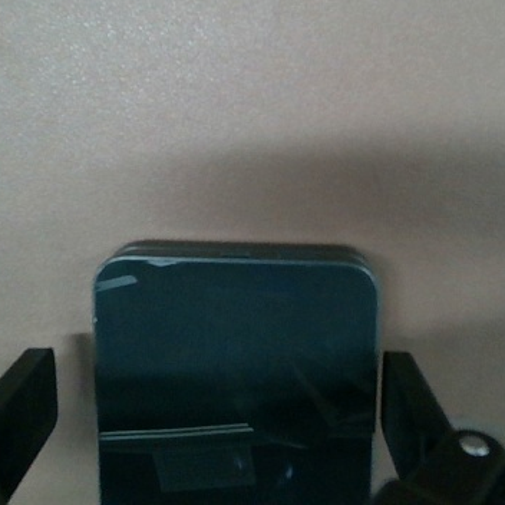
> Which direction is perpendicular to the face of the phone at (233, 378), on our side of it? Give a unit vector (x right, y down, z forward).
(-0.04, 0.23, -0.97)
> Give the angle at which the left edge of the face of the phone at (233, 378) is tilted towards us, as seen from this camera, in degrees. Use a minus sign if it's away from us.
-5
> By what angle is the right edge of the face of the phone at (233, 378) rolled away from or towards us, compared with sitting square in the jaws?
2° towards.
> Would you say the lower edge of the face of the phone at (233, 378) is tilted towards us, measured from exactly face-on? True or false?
False.
